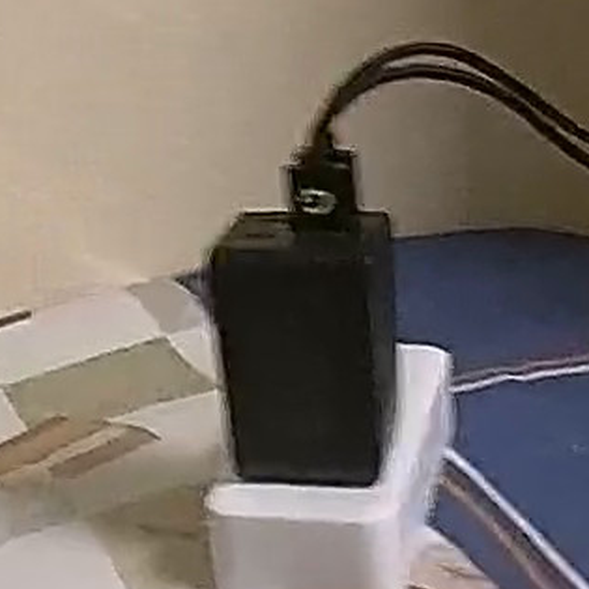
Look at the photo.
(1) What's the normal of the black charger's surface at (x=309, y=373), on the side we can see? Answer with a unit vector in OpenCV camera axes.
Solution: x=-0.15, y=0.35, z=-0.92
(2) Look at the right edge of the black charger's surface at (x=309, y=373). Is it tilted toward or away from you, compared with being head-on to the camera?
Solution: Toward me.
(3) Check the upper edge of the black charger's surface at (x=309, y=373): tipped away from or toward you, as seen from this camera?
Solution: Toward me.
